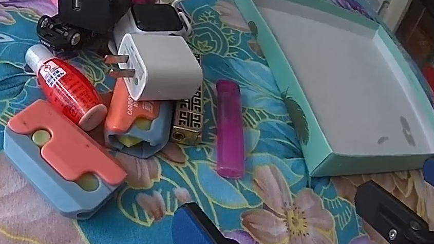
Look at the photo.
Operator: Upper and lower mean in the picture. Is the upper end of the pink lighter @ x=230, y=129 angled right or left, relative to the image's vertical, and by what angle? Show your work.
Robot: Ends: upper x=227, y=79; lower x=230, y=178
Result: 2 degrees left.
